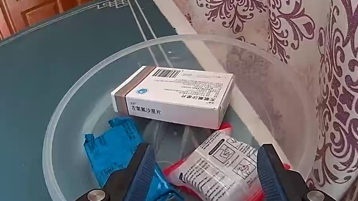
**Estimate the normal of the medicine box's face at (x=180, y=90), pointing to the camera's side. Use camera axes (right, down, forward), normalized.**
x=-0.09, y=-0.84, z=-0.53

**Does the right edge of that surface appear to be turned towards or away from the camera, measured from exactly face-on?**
towards

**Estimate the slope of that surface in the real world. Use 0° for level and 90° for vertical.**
13 degrees

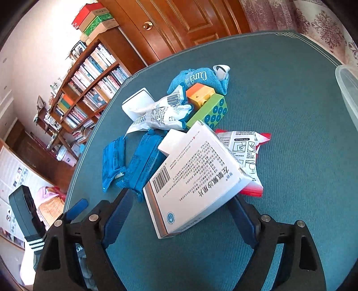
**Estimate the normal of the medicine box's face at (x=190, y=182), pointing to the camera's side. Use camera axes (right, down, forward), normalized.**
x=-0.72, y=-0.27, z=-0.64

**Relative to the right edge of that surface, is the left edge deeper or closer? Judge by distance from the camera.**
deeper

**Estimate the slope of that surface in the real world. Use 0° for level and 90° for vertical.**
21 degrees

